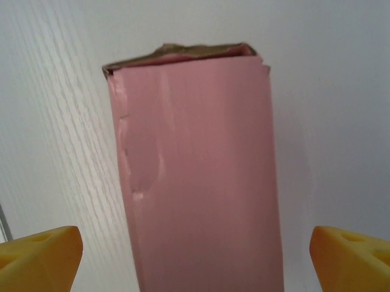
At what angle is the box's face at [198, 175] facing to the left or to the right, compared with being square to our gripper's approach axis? right by 4 degrees
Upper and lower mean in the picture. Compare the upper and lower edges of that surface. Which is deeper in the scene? lower
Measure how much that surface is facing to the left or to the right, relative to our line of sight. right by 4 degrees
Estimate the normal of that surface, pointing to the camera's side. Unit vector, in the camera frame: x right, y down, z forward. (0.05, 0.12, -0.99)
